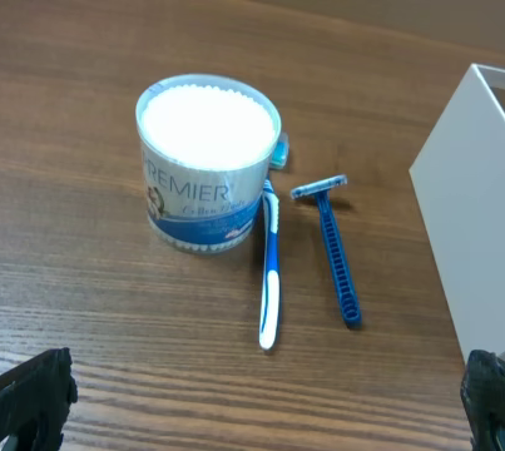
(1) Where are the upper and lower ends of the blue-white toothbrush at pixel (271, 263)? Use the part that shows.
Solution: (271, 179) and (270, 350)
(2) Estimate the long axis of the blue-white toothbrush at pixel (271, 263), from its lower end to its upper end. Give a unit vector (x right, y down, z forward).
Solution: x=0.03, y=-0.79, z=0.62
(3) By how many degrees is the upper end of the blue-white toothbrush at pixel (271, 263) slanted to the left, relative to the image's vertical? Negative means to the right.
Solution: 0
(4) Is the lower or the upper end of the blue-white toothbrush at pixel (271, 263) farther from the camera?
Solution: upper
